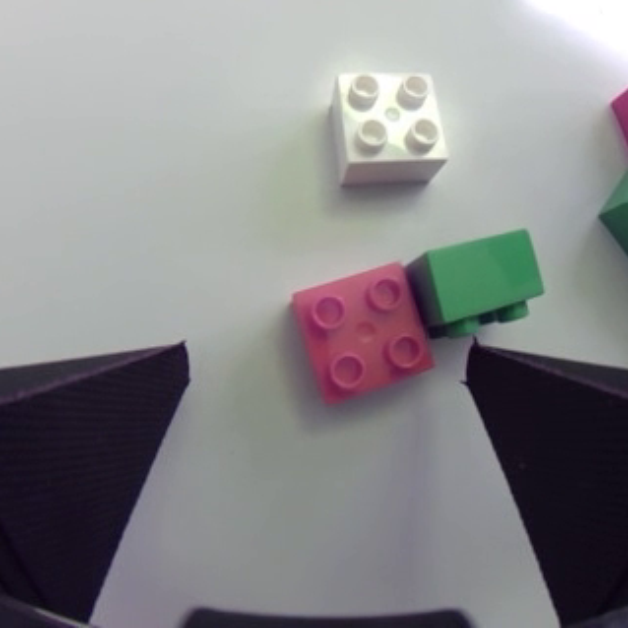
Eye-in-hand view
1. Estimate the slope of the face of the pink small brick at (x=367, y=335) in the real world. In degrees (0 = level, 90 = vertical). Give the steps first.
Normal (right, down, forward): (0.06, -0.02, -1.00)
Up: (0.06, -0.06, -1.00)
Result: 2 degrees
